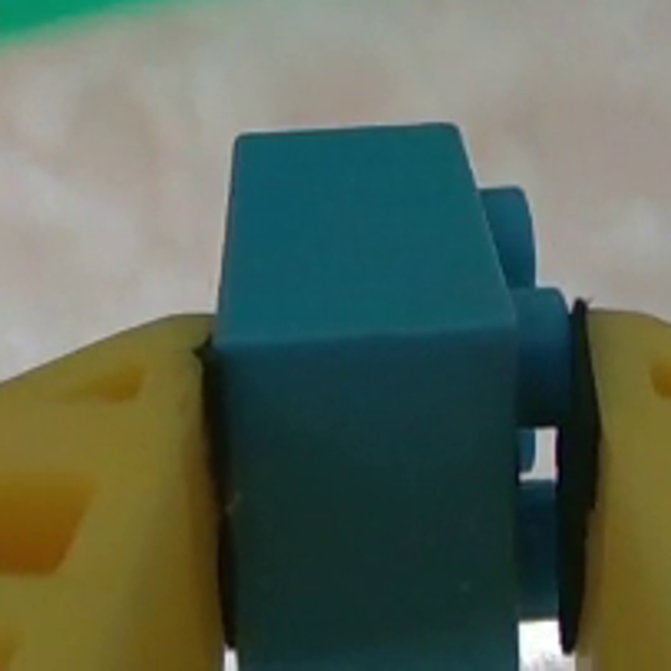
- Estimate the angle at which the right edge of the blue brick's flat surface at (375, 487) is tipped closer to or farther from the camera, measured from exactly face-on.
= 4° farther.
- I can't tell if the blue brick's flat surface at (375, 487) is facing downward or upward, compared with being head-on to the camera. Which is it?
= Down.
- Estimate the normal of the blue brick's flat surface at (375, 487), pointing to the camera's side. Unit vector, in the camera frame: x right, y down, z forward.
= (0.03, 0.48, -0.88)
